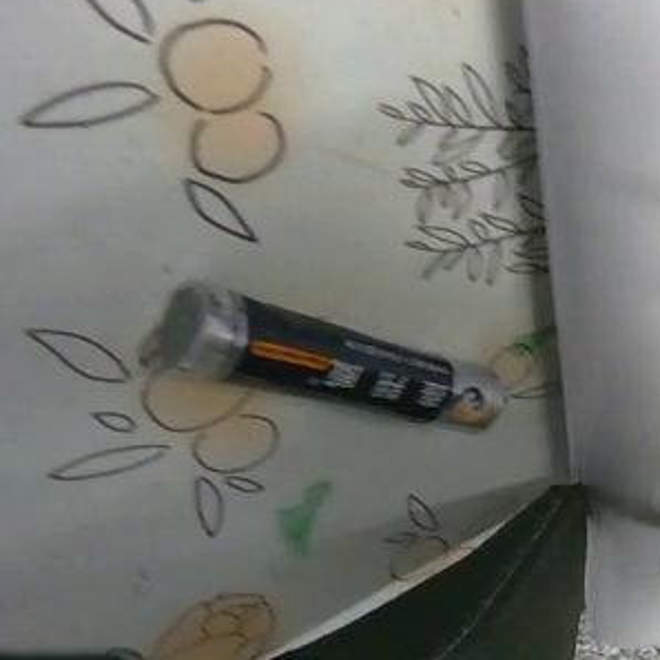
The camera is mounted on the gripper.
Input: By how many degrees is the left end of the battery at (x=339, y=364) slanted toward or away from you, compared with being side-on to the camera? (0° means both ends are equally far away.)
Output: toward me by 34 degrees
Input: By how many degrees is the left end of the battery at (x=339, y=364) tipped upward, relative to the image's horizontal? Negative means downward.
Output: 14
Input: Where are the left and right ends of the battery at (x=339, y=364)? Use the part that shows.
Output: (x=153, y=318) and (x=503, y=405)
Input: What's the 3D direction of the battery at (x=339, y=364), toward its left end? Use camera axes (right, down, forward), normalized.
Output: x=-0.82, y=-0.23, z=-0.53
